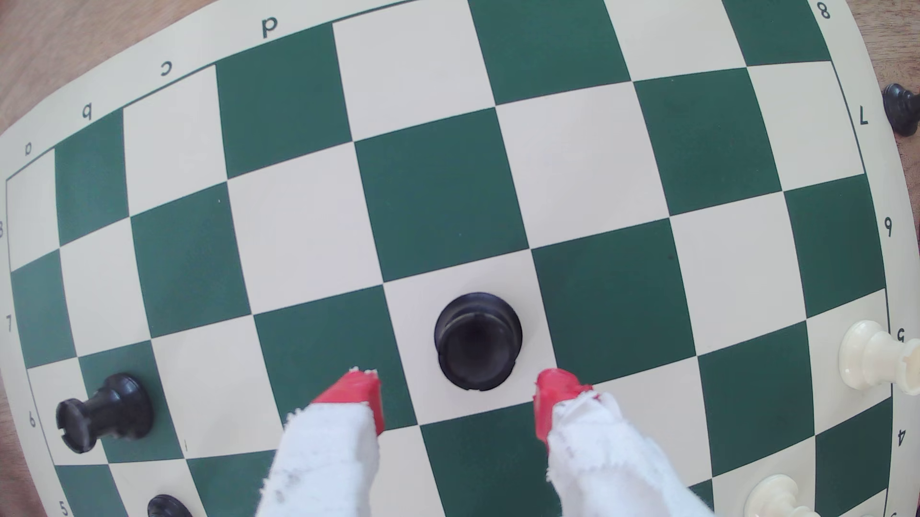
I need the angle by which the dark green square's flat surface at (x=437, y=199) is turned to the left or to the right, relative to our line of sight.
5° left.

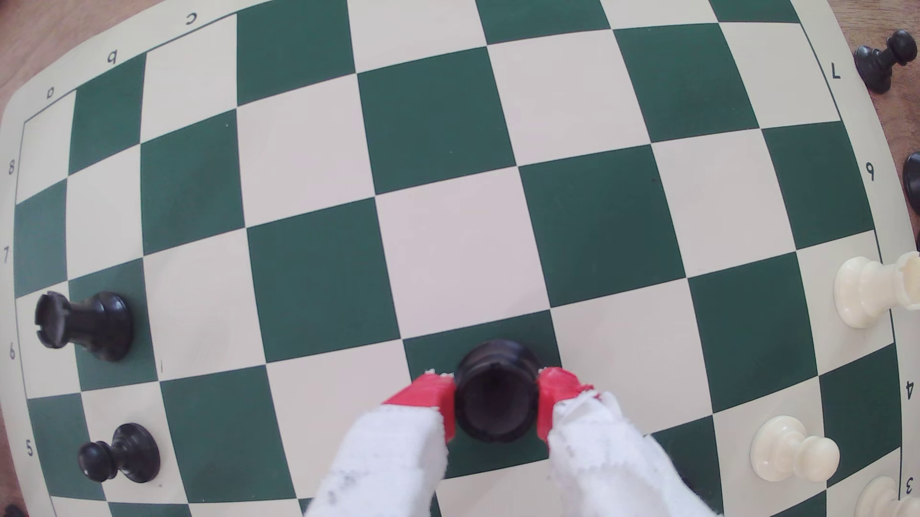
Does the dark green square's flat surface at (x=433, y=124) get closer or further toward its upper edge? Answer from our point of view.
Further.

